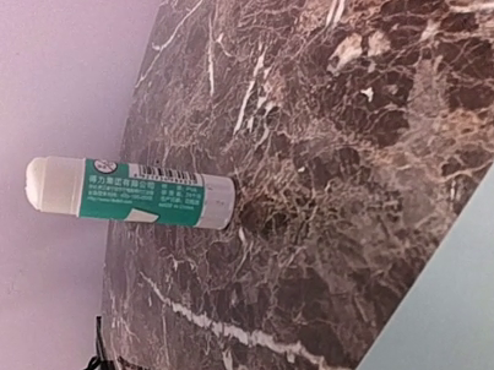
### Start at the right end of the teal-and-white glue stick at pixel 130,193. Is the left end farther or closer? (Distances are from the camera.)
Closer

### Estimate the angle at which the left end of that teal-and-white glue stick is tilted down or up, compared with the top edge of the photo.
6 degrees up

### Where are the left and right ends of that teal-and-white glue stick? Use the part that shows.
25,183 and 234,205

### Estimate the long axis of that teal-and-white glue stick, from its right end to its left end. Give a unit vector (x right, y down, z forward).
(-0.90, -0.16, -0.41)

